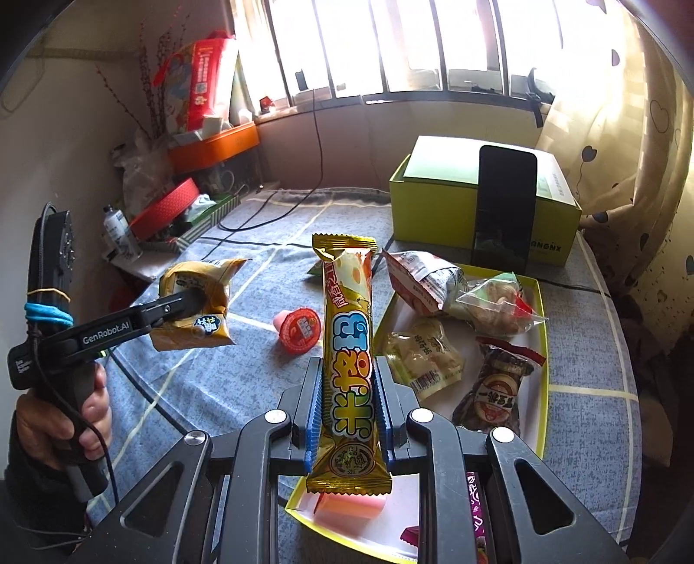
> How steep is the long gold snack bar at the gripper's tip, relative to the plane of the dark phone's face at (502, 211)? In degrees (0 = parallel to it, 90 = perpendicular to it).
41 degrees
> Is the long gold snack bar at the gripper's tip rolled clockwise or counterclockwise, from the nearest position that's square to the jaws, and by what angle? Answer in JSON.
{"direction": "none", "degrees": 0}
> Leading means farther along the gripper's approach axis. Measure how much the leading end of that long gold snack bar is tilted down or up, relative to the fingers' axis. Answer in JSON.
{"direction": "up", "degrees": 51}
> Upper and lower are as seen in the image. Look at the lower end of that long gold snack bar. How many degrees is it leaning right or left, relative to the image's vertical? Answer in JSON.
{"direction": "none", "degrees": 0}
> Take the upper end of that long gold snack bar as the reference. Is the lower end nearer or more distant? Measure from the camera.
nearer
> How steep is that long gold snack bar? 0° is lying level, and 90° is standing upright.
23 degrees
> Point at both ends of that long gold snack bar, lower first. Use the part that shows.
(347, 495) and (348, 233)
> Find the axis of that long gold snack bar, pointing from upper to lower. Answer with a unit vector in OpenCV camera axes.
(-0.01, 0.89, -0.46)
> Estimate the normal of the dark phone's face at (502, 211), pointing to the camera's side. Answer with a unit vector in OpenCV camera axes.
(-0.48, 0.32, -0.82)
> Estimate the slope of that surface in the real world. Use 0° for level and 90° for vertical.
69 degrees
